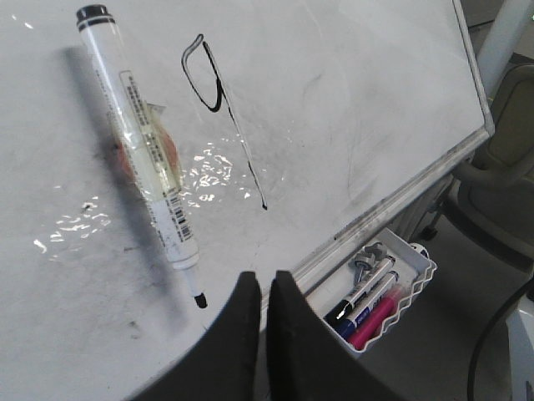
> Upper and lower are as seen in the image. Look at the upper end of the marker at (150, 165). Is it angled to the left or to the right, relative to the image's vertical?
left
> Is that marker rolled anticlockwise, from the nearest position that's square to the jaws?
yep
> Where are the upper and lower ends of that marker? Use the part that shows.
(89, 5) and (203, 307)
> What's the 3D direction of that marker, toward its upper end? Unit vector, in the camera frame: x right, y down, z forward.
[-0.31, -0.93, -0.19]
